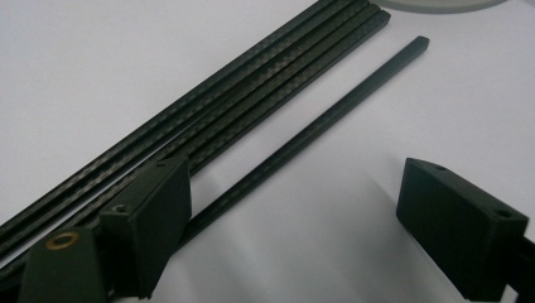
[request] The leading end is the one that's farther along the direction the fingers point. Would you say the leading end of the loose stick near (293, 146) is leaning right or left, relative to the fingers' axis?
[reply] right
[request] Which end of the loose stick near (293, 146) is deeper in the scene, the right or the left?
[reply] right
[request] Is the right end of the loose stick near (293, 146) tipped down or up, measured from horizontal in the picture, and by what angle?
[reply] 39° up
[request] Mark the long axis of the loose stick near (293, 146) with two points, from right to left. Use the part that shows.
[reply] (427, 39) and (172, 244)
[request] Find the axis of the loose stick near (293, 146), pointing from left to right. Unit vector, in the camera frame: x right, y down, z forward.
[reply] [0.76, -0.59, 0.26]
